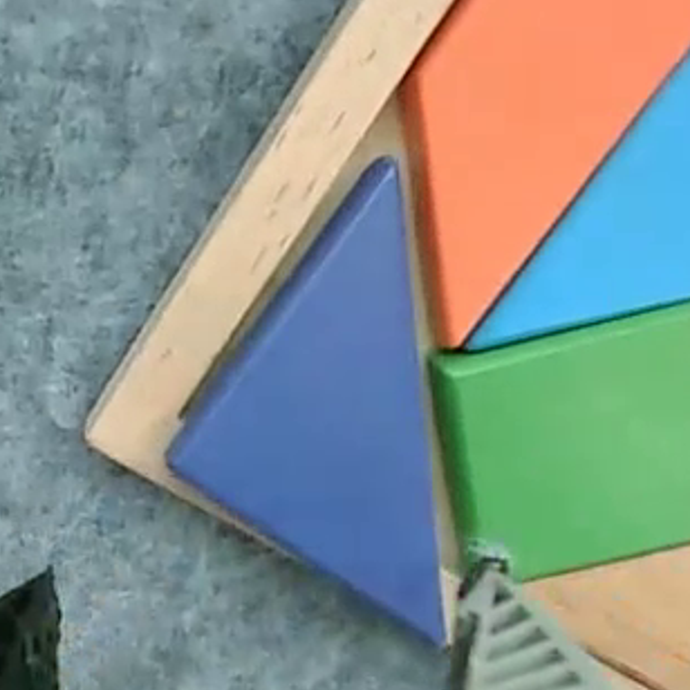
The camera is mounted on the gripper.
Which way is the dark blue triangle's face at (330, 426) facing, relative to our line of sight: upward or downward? Downward
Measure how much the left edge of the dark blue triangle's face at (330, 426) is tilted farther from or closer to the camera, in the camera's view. 15 degrees closer to the camera
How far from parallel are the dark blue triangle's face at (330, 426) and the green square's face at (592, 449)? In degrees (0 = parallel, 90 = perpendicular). 3 degrees
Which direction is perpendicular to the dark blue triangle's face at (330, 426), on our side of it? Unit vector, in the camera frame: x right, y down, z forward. (0.25, 0.23, -0.94)
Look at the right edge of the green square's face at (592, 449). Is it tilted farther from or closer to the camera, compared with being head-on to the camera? Farther from the camera
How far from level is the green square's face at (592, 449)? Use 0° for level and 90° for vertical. 0 degrees
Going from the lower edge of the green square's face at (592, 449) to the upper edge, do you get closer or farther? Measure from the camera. Closer
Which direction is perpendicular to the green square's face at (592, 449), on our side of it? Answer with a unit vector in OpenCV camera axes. (0.22, 0.26, -0.94)
